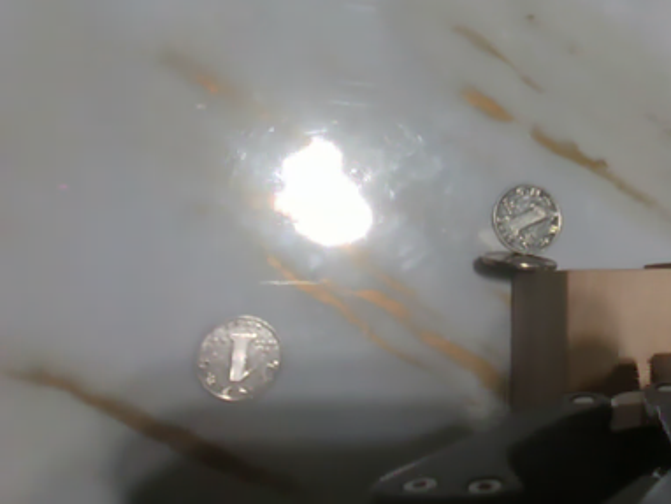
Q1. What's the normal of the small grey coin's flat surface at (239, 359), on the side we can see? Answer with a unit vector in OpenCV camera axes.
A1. (0.06, -0.05, -1.00)

